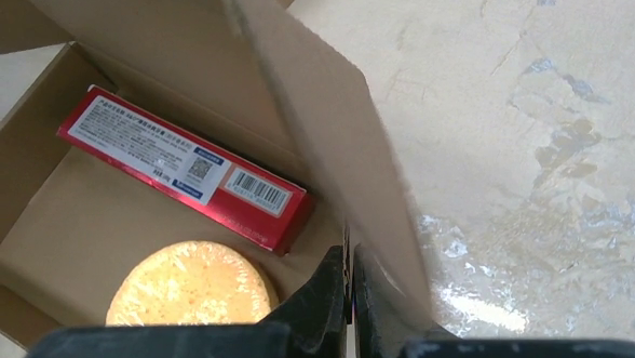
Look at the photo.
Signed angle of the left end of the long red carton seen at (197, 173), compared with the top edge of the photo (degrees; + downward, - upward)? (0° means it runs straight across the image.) -28
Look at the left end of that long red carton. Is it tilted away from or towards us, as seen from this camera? away
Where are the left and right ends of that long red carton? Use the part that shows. (72, 107) and (301, 228)
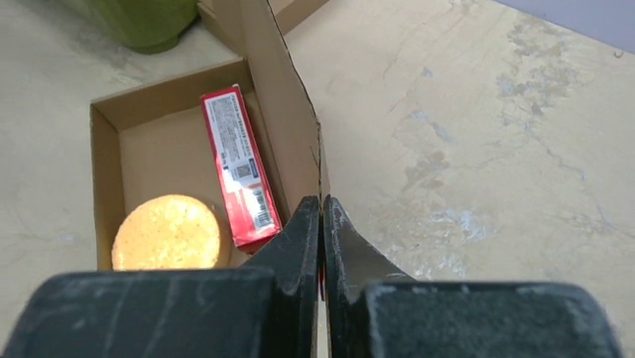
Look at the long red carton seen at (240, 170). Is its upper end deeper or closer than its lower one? deeper
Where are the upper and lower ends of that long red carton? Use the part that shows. (218, 89) and (262, 250)
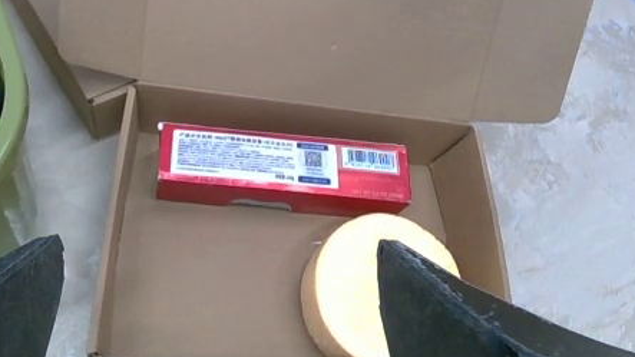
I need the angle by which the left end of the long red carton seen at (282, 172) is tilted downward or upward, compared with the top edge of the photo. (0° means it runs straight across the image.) up by 6°
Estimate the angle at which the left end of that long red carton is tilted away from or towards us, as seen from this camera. towards by 12°
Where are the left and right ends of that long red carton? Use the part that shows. (156, 159) and (412, 186)
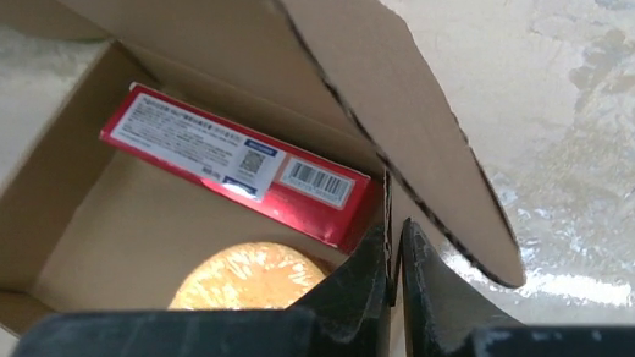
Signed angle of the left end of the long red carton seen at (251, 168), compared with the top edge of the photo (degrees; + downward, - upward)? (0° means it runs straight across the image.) -24
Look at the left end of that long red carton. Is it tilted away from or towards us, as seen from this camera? away
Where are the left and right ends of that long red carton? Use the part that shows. (113, 108) and (371, 220)
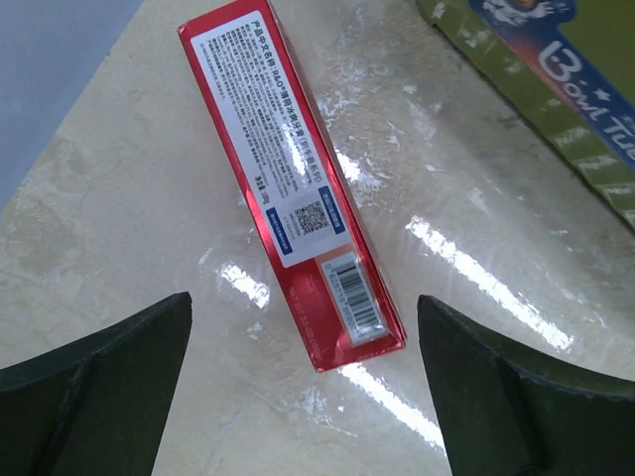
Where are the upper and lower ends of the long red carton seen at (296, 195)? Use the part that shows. (223, 6) and (361, 364)
